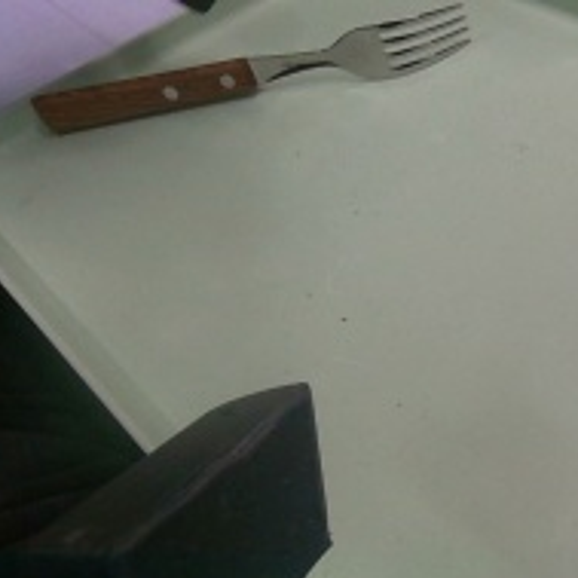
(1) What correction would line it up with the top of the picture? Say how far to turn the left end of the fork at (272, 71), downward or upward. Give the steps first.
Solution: Ends: left (39, 116); right (467, 32)
Result: Turn it upward by 11 degrees.
